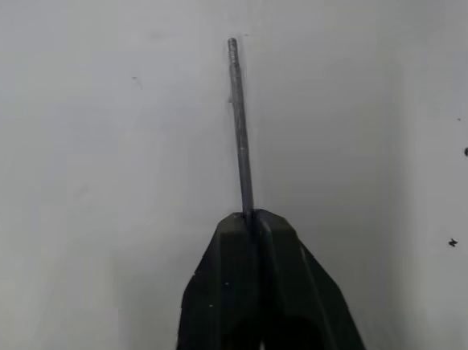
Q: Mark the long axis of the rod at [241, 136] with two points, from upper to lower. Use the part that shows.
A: [232, 38] and [250, 225]
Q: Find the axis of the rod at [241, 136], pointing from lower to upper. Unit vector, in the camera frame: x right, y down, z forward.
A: x=-0.10, y=-1.00, z=-0.01
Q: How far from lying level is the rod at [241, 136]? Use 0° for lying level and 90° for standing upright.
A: 3°
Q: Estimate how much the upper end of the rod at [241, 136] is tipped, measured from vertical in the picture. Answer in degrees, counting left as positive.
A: 6
